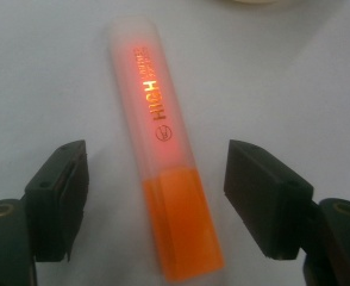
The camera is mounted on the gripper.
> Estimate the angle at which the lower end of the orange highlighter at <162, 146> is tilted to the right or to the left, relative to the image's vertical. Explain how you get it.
Ends: lower <197, 277>; upper <128, 19>
Result: right by 15°
